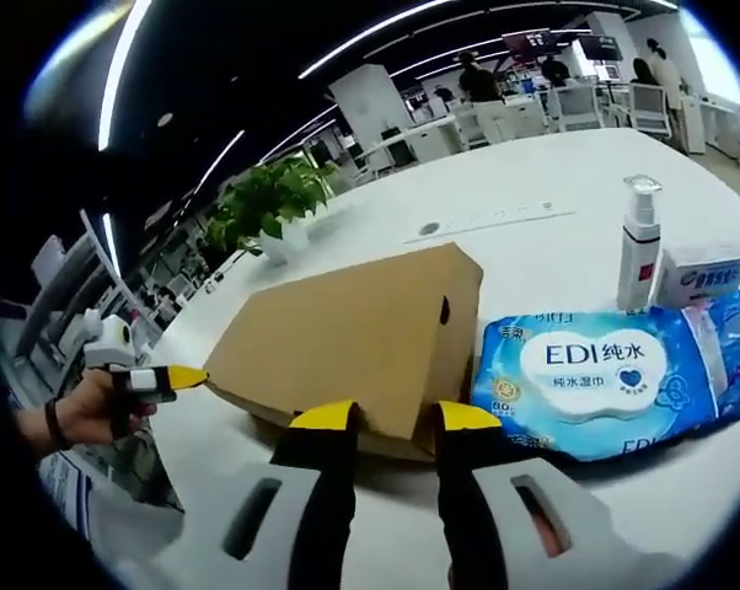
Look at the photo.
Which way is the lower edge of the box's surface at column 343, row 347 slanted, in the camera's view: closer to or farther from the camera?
closer
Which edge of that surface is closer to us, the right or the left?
right
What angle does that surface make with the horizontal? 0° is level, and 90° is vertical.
4 deg
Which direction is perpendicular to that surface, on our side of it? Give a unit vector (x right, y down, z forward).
[-0.50, -0.66, -0.56]
